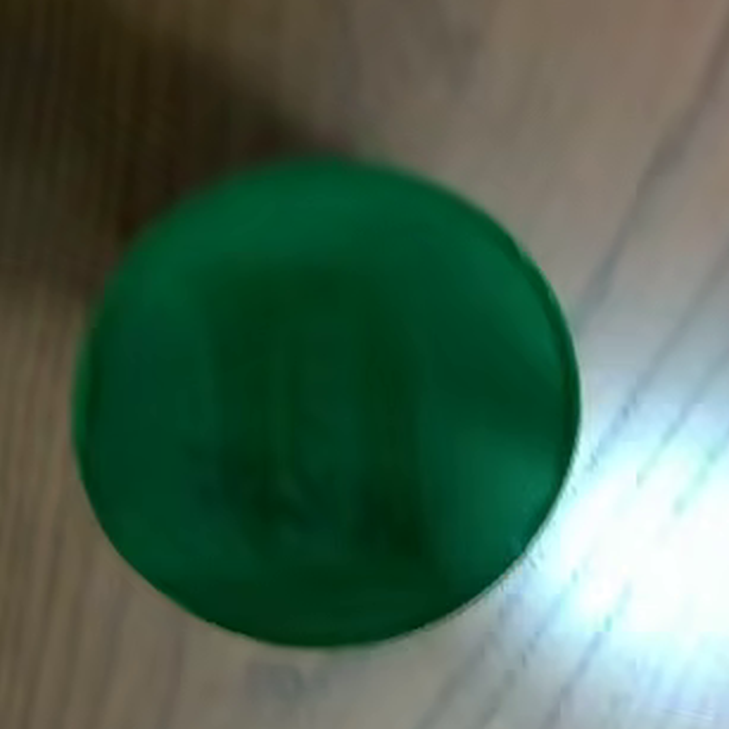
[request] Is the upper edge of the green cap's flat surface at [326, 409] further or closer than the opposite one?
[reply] Closer.
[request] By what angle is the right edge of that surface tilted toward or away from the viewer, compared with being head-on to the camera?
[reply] Away by 3 degrees.
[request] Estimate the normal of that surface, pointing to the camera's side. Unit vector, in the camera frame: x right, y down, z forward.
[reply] x=0.10, y=0.16, z=-0.98
